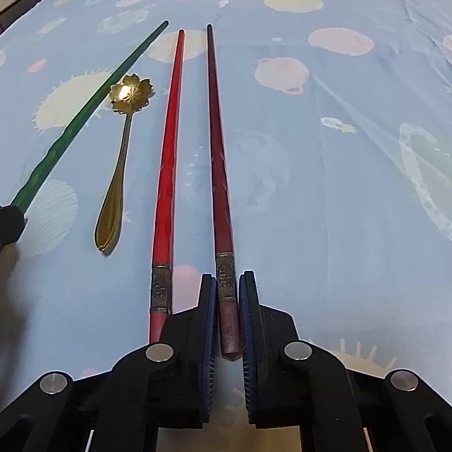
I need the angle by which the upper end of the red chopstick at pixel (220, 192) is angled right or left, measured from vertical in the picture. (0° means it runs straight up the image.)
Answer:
4° left.
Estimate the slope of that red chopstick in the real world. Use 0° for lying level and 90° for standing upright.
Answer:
1°.
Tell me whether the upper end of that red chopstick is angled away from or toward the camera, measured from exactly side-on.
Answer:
Away.
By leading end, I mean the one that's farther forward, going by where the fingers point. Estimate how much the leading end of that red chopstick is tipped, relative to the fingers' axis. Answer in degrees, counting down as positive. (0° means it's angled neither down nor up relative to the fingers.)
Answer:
-38
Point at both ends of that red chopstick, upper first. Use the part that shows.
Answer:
(209, 24) and (232, 359)
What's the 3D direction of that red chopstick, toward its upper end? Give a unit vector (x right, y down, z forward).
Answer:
x=-0.06, y=-0.84, z=0.54
